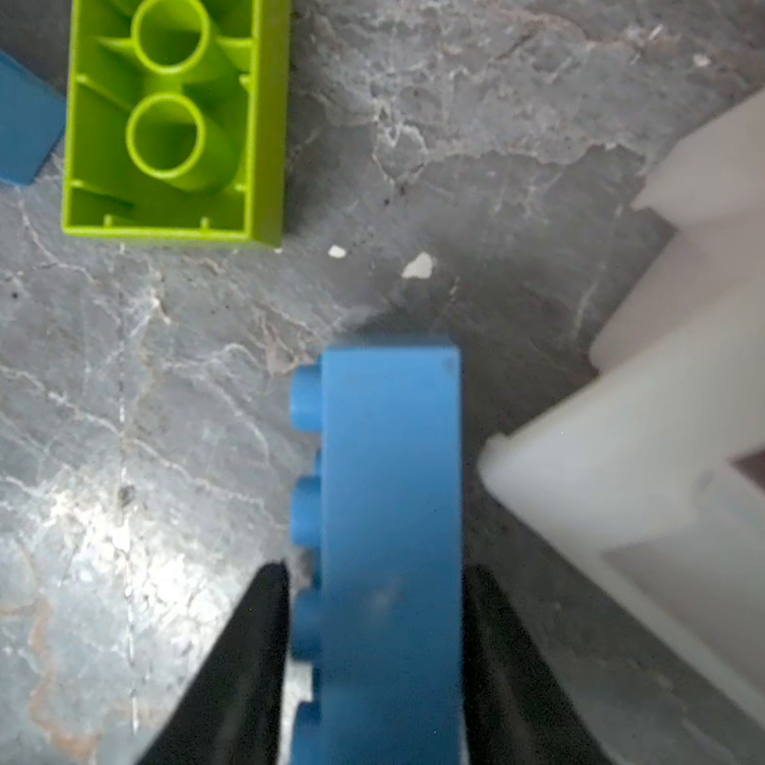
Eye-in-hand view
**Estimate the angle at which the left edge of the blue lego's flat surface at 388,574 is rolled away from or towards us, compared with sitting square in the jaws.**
3° away from us

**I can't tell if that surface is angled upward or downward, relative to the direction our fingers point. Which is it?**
Upward

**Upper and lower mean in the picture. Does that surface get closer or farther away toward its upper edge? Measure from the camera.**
Closer

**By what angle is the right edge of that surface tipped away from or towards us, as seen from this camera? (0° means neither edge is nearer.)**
1° towards us

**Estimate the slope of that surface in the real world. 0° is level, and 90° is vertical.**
4°

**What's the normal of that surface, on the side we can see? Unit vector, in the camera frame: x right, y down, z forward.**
[-0.03, 0.09, -1.00]

